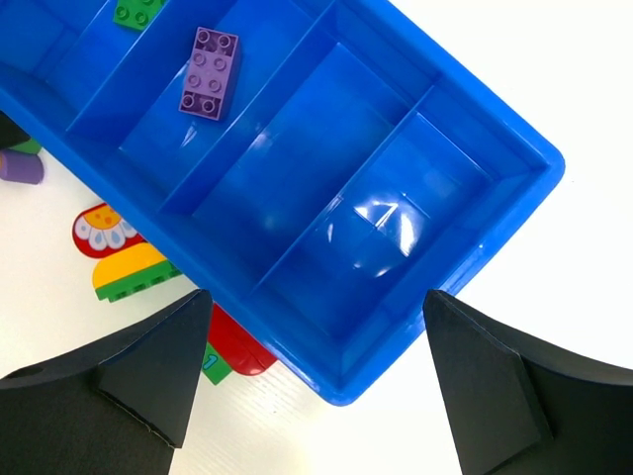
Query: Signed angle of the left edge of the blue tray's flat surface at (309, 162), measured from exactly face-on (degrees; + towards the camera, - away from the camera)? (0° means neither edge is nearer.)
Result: -5
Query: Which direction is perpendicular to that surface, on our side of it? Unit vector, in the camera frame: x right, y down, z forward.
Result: (-0.07, 0.05, -1.00)
